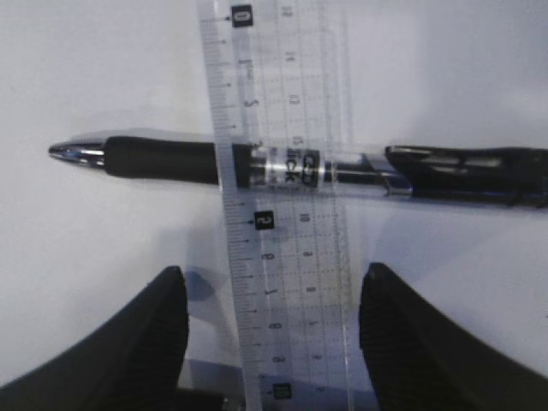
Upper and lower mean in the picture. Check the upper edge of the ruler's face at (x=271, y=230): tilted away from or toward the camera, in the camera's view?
toward
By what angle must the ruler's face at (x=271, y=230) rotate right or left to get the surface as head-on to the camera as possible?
turn it left by 3°
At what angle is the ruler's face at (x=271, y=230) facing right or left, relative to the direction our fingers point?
right by 2°
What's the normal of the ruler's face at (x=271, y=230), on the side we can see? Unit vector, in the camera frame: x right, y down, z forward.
(0.05, 0.20, -0.98)
